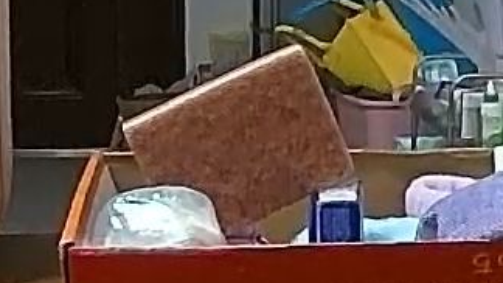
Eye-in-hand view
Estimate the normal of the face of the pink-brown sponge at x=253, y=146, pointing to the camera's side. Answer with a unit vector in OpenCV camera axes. (0.16, 0.19, -0.97)
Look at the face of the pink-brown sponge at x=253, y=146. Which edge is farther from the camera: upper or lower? The lower edge.
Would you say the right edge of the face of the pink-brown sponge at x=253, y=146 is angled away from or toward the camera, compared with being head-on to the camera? Away from the camera.
